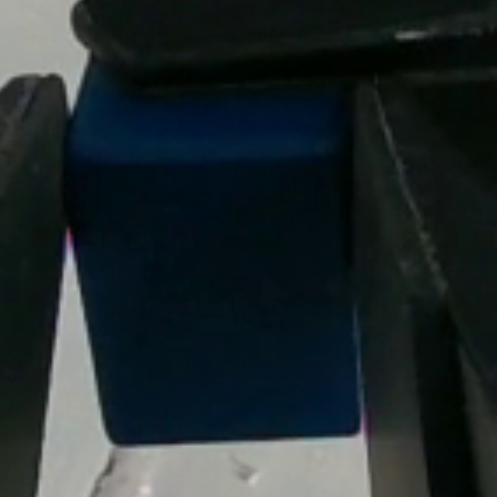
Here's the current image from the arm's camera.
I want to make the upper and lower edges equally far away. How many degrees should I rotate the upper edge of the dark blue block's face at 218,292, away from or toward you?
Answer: turn it 37° away from me
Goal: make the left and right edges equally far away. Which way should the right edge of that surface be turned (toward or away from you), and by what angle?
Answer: turn it 3° away from me
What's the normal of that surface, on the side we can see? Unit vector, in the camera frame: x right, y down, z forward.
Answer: x=-0.02, y=0.57, z=-0.82
